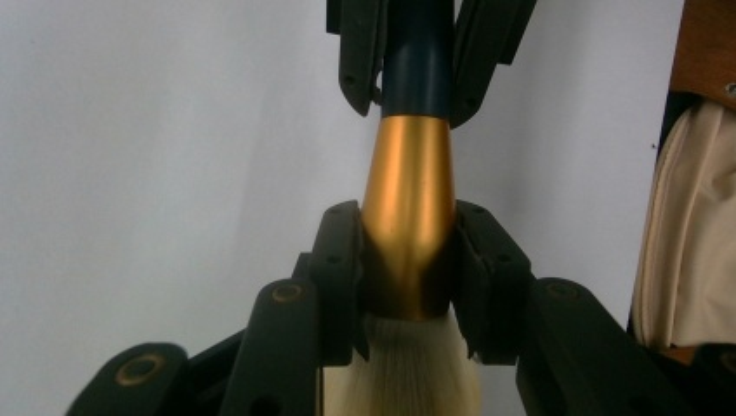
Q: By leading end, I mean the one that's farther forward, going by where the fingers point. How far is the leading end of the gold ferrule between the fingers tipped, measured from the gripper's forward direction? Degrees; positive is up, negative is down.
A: 69
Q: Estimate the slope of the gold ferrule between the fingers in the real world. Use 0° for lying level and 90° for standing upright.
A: 0 degrees
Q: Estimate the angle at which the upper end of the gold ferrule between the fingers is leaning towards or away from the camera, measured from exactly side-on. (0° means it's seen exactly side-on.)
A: 3 degrees away from the camera
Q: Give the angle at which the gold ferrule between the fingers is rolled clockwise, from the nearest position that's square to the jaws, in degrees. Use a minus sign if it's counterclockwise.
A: 0
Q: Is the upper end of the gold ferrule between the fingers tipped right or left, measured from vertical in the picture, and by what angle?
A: 1 degree left
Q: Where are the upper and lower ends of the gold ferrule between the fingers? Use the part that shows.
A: (406, 116) and (408, 320)
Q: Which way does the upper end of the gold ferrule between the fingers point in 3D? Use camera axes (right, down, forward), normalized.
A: [0.00, -1.00, 0.07]
